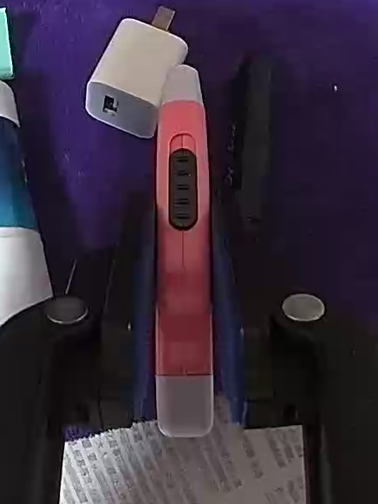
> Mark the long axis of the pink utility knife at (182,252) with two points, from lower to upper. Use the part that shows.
(181,436) and (183,65)
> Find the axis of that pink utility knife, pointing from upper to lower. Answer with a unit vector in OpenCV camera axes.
[0.00, 0.98, -0.18]
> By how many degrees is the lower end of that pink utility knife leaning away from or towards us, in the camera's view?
12° towards us
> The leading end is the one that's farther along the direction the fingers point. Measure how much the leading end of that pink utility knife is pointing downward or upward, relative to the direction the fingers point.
45° upward
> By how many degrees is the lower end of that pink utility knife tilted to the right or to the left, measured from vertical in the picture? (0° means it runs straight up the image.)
0°
